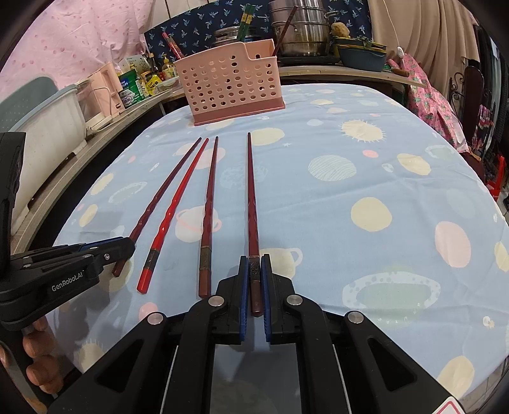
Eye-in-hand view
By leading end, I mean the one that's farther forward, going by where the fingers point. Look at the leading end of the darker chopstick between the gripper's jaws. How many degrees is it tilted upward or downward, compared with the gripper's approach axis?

31° up.

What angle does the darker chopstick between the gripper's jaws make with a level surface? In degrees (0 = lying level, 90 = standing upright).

1°.

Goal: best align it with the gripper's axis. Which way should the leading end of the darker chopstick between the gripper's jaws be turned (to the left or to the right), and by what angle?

Turn it 3° right.

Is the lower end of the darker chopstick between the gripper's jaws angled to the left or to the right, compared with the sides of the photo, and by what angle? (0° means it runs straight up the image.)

2° right.

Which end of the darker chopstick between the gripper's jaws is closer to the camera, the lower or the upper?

Lower.

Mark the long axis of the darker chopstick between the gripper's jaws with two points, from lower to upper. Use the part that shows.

<256, 316> and <249, 132>

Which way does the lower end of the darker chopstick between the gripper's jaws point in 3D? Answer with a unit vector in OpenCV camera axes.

[0.04, 0.69, -0.72]

